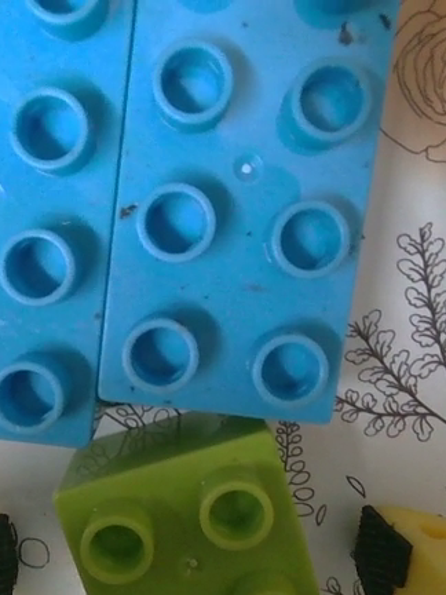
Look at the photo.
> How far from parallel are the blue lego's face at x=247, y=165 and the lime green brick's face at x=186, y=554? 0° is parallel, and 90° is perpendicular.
2°.
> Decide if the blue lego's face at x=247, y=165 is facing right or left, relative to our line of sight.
Right.
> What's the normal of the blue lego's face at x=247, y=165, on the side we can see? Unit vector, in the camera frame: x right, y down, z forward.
[0.10, 0.08, -0.99]
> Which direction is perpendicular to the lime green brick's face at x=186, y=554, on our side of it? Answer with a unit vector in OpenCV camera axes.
[0.08, 0.05, -1.00]
